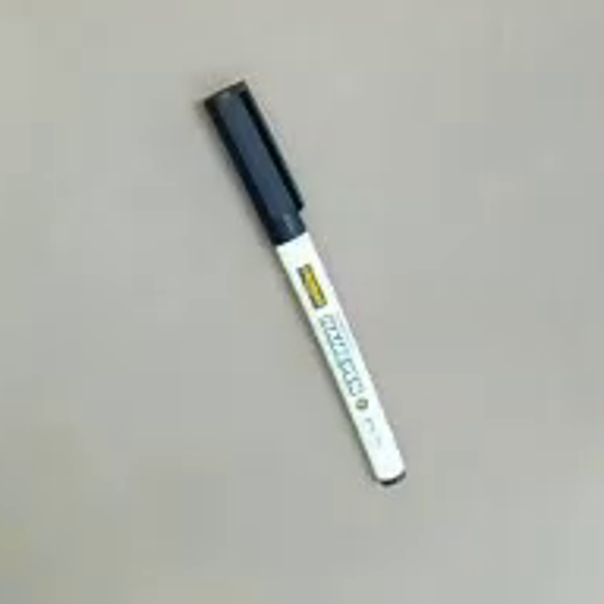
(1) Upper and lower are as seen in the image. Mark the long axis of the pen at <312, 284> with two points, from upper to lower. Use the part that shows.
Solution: <220, 90> and <392, 483>
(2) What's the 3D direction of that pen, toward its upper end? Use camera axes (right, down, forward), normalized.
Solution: (-0.39, -0.89, -0.24)
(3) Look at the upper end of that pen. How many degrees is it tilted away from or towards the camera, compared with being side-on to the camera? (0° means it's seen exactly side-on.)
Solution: 14° towards the camera
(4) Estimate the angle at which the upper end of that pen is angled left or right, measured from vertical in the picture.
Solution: 24° left
